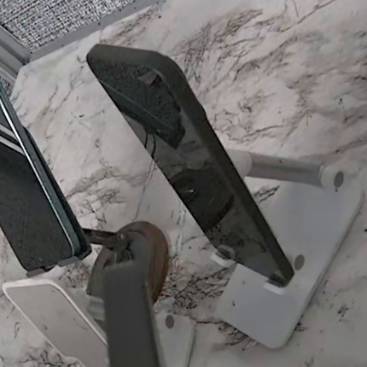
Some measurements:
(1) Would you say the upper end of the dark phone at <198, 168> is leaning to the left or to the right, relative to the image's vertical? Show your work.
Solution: Ends: upper <107, 33>; lower <280, 289>
Result: Left.
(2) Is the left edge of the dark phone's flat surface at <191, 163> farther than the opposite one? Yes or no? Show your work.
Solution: Normal (right, down, forward): [-0.64, 0.71, -0.30]
Result: Yes.
